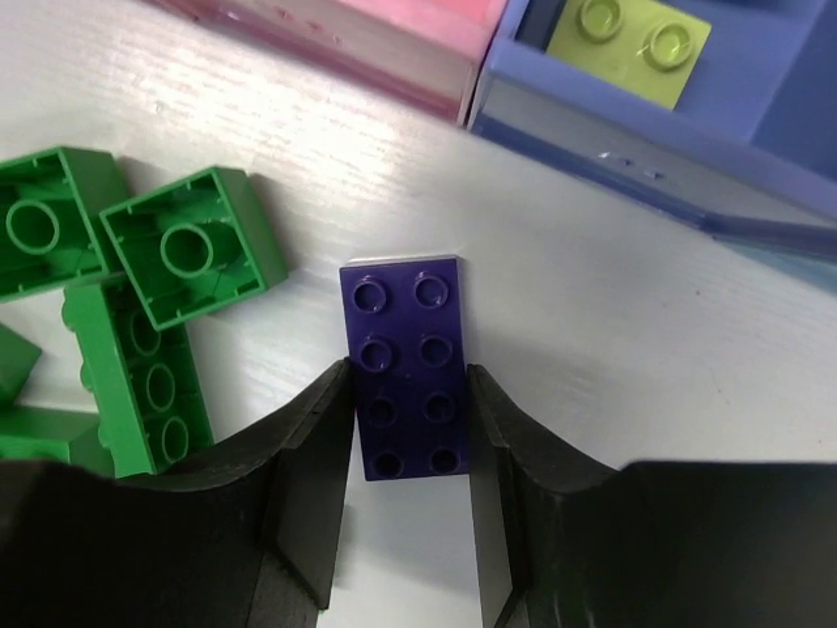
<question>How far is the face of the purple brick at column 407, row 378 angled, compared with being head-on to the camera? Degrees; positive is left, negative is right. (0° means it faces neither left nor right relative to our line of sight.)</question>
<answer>1</answer>
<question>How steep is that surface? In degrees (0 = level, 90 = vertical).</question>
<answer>4°</answer>
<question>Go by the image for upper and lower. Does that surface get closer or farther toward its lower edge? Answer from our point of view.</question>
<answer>Farther</answer>
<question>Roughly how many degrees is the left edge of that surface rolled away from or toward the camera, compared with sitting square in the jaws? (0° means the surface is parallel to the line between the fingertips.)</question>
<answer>2° toward</answer>
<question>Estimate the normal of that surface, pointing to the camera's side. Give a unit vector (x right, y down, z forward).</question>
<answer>x=0.00, y=0.18, z=-0.98</answer>
